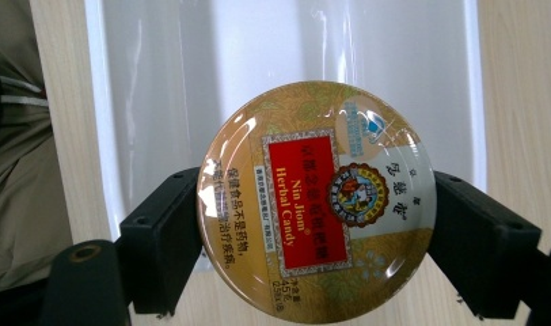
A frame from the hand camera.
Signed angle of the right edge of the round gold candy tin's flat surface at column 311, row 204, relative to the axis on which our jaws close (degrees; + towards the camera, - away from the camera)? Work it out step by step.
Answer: Normal (right, down, forward): (0.01, -0.01, -1.00)
Line between the fingertips: (1.00, 0.01, -0.01)
Result: -1
